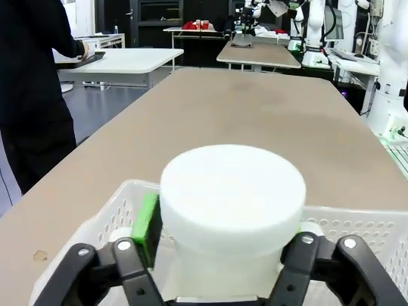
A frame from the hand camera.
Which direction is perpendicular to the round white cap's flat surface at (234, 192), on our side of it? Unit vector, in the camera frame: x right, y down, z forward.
x=-0.03, y=-0.86, z=-0.51

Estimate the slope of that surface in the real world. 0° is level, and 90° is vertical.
2°

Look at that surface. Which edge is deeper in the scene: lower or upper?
upper

